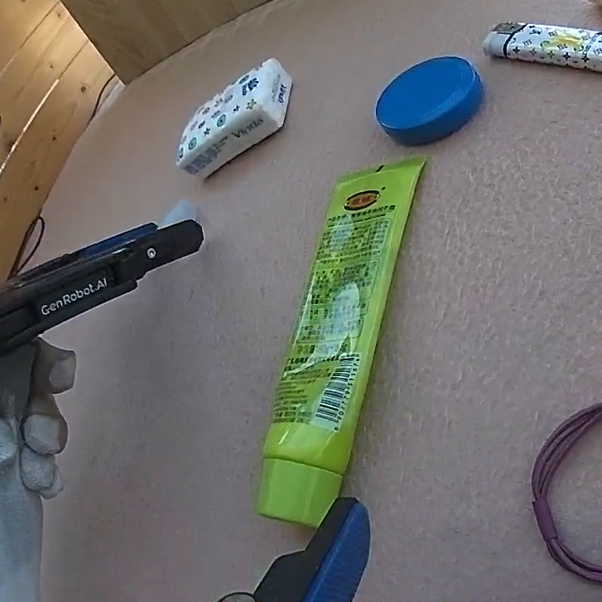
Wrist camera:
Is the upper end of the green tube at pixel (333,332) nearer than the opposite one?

Nope

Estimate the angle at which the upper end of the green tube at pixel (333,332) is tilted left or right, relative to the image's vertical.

Right by 14 degrees

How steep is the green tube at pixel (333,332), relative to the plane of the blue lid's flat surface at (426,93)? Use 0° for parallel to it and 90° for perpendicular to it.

8 degrees

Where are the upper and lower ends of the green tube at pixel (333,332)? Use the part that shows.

(389,147) and (293,522)

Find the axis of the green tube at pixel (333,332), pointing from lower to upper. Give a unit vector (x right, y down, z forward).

(0.26, -0.85, 0.46)

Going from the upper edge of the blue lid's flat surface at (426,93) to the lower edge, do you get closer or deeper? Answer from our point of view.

Closer

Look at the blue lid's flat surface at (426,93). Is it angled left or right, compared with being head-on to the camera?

Left

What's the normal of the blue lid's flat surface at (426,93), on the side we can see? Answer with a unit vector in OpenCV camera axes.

(-0.63, -0.39, -0.67)

